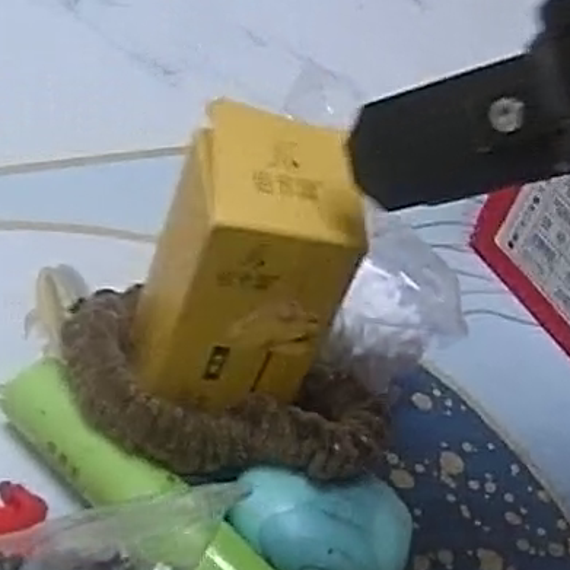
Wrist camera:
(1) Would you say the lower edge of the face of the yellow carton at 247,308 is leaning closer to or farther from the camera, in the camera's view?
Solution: Farther from the camera
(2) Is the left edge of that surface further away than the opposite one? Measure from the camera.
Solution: Nope
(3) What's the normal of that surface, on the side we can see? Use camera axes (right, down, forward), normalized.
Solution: x=0.17, y=0.62, z=-0.76
